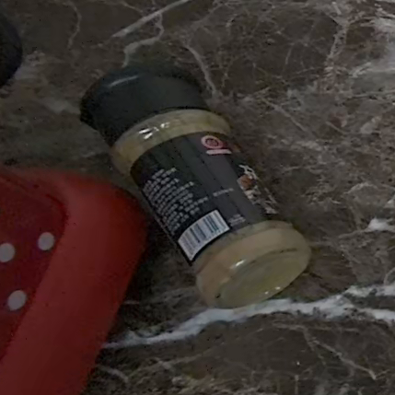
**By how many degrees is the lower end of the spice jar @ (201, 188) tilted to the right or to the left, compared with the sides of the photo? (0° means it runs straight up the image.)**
31° right

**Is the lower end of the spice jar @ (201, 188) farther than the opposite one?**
No

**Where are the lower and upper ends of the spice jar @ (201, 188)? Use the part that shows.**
(267, 298) and (127, 67)

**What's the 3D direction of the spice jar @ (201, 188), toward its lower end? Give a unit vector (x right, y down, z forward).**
[0.37, 0.77, -0.51]

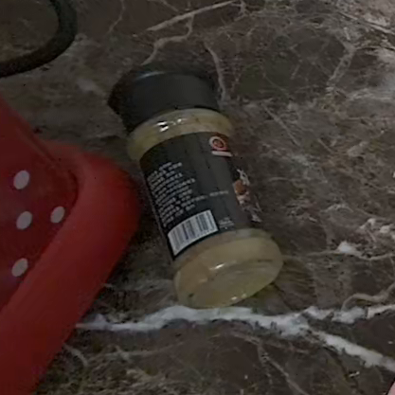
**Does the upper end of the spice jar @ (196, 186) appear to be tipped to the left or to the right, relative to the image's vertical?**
Left

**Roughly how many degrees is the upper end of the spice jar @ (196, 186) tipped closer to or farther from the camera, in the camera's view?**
30° farther

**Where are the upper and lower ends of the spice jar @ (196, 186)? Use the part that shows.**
(151, 65) and (238, 301)

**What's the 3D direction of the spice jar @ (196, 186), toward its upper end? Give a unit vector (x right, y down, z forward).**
[-0.28, -0.83, 0.48]

